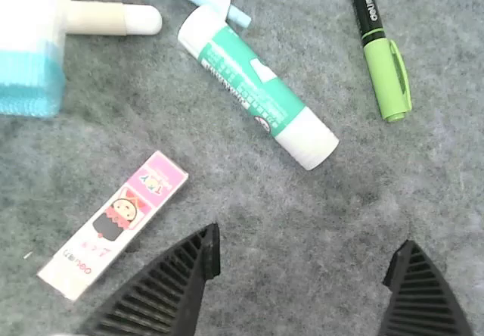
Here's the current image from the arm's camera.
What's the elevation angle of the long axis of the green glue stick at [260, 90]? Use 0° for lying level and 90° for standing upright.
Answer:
1°
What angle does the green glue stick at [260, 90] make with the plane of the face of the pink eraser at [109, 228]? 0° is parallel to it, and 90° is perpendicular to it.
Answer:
0°
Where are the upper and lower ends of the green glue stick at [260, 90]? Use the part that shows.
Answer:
[188, 16] and [326, 158]
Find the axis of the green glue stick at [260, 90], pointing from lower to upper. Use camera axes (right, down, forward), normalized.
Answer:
[-0.71, -0.70, -0.05]
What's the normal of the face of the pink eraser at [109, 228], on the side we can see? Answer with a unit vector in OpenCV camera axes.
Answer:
[0.23, -0.18, -0.96]
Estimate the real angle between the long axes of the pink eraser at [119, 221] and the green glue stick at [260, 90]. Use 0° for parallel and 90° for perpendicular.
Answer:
86°
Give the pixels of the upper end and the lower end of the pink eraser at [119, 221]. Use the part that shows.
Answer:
[173, 161] and [56, 290]
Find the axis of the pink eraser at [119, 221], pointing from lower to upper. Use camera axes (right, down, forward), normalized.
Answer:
[0.61, -0.74, 0.29]
